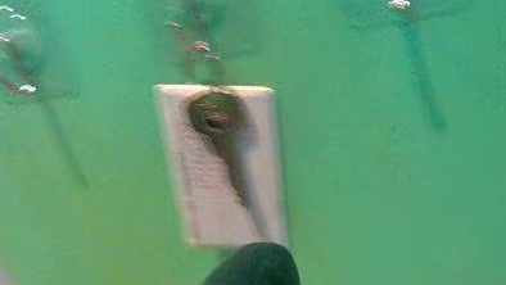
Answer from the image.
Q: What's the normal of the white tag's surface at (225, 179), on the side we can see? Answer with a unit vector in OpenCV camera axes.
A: [-0.42, 0.23, -0.88]
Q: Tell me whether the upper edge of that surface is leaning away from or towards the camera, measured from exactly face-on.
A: Towards
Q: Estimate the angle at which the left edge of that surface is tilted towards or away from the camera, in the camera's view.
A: 29 degrees away
